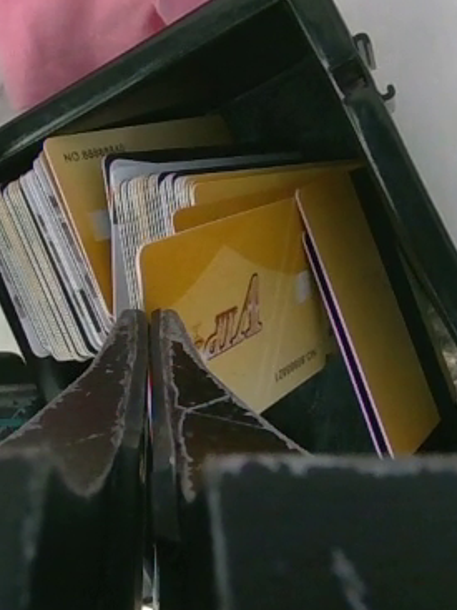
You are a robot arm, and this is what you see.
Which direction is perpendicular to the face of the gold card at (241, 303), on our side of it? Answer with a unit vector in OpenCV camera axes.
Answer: [0.74, -0.04, -0.67]
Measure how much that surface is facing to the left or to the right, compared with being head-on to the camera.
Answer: right by 49°
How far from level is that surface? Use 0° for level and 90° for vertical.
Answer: 61°
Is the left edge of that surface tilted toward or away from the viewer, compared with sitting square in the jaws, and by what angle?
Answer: toward by 42°
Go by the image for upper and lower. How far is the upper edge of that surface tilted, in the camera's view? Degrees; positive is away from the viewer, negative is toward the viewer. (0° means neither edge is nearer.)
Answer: 3
